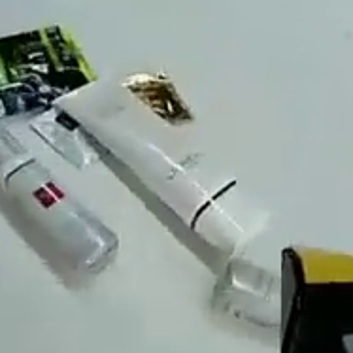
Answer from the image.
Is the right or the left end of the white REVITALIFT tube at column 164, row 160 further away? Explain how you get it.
Ends: left column 75, row 80; right column 253, row 240
Axis, right to left (right, down, forward): [-0.67, -0.61, 0.42]
Result: The left end.
